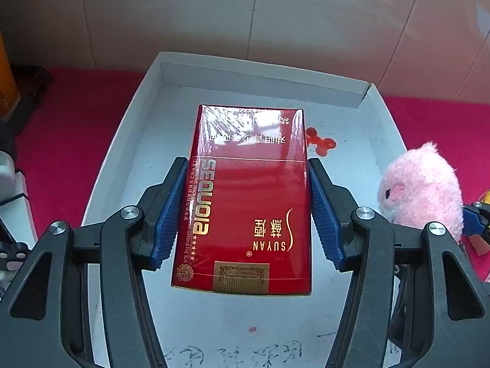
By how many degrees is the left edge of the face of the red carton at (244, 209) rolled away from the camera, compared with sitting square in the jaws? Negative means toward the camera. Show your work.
Normal (right, down, forward): (0.02, -0.33, -0.95)
Line between the fingertips: (1.00, 0.00, 0.01)
Result: -1
